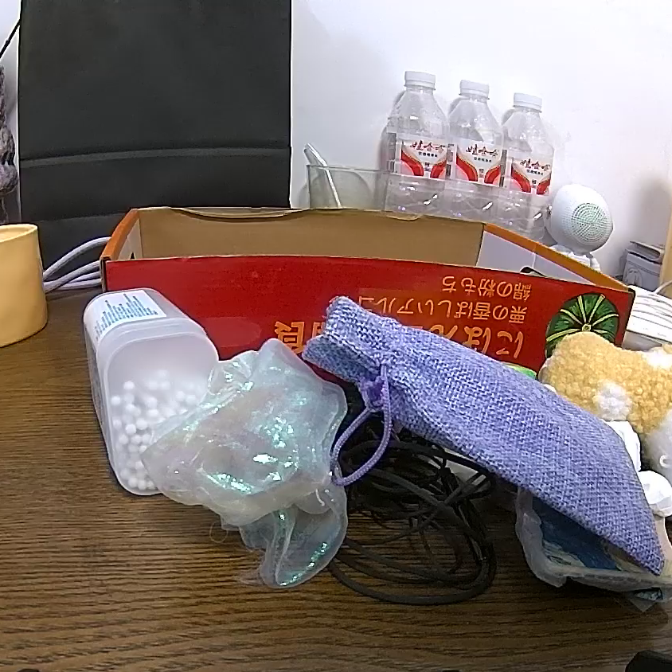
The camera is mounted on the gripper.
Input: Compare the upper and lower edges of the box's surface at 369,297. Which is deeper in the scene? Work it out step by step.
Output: Normal (right, down, forward): x=0.22, y=0.38, z=-0.90
Result: The lower edge.
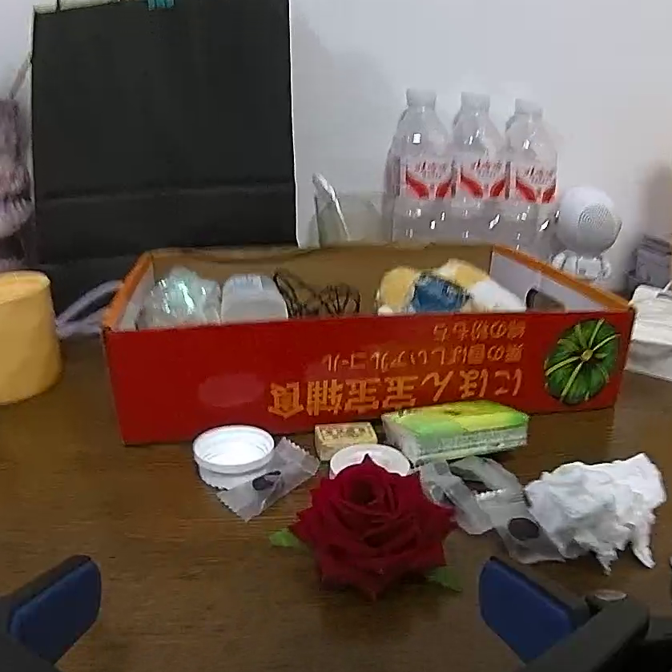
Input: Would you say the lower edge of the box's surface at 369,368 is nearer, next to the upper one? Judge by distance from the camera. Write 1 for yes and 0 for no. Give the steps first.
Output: Normal (right, down, forward): x=0.19, y=0.36, z=-0.92
Result: 0
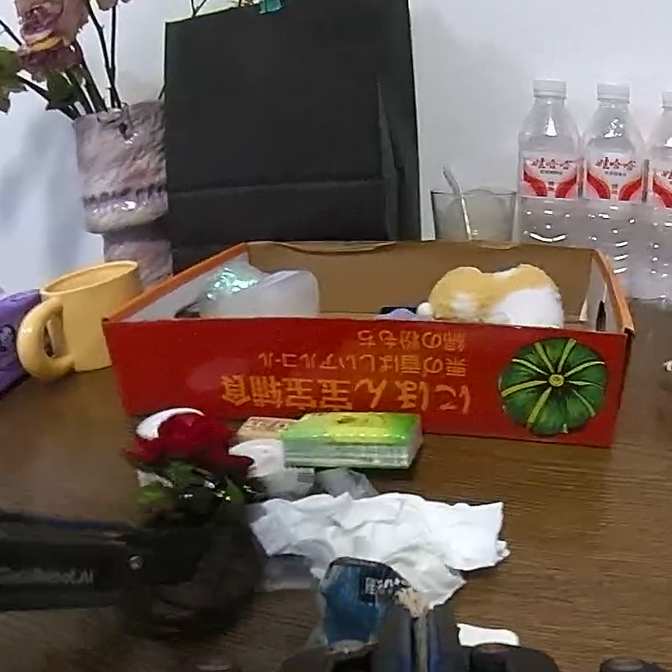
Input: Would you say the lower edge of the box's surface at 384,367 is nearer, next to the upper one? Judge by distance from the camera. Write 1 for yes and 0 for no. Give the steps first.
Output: Normal (right, down, forward): x=-0.30, y=0.38, z=-0.87
Result: 0
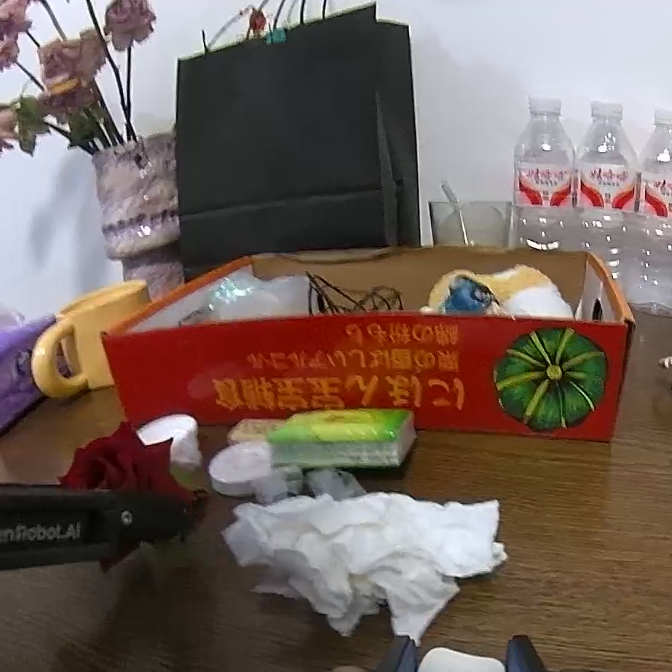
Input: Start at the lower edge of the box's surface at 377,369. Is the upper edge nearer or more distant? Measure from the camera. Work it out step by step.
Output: Normal (right, down, forward): x=-0.32, y=0.36, z=-0.88
Result: Nearer.
